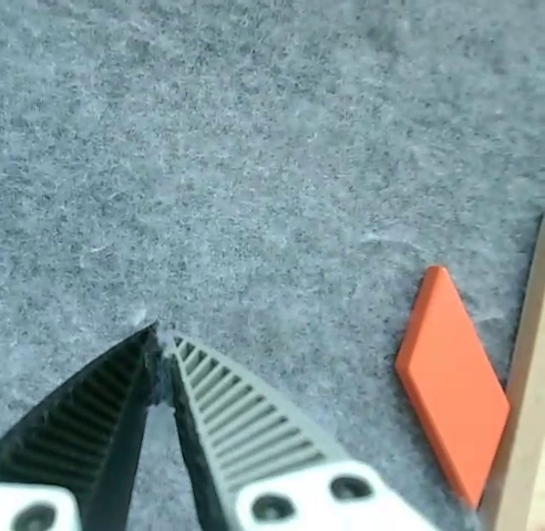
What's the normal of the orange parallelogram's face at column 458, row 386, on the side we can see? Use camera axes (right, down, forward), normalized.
[0.22, -0.05, -0.97]
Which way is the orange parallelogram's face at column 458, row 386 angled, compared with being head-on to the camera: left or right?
Right
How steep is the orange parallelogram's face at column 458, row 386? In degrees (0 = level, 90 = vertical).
3°
